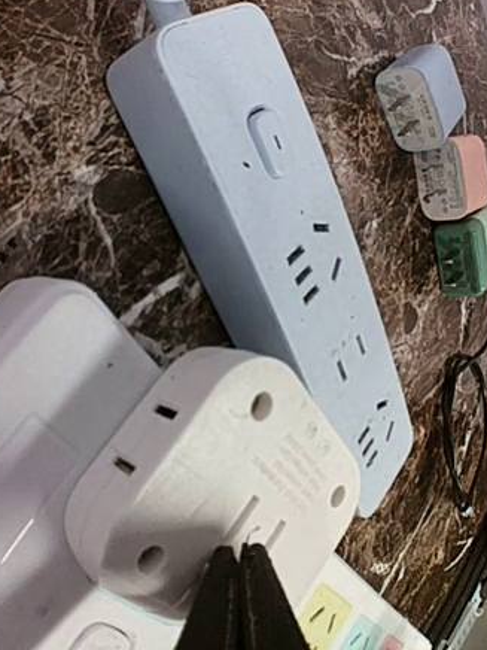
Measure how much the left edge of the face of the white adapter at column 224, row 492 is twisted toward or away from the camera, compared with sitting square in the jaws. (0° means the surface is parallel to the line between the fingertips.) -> 42° toward the camera.
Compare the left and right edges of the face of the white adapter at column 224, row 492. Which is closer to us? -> The left edge.
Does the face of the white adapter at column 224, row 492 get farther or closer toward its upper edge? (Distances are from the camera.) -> Closer.
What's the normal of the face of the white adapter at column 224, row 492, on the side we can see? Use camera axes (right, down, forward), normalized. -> (0.68, 0.08, -0.73)
